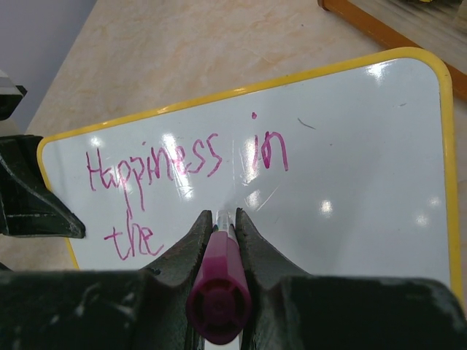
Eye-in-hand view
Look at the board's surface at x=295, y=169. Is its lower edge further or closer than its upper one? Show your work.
Normal (right, down, forward): (-0.37, 0.23, -0.90)
Result: Further.
